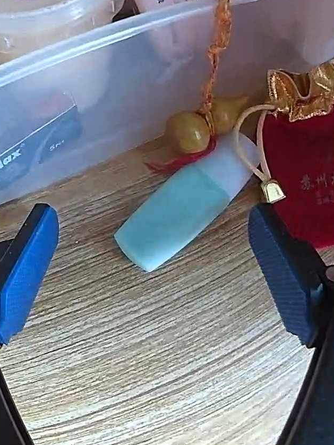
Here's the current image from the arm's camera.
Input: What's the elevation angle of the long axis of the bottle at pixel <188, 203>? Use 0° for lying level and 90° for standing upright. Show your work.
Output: Ends: right <247, 147>; left <127, 256>
Axis, left to right (right, down, forward): x=0.73, y=-0.66, z=0.17
Up: x=0.06, y=-0.28, z=-0.96
Result: 4 degrees.
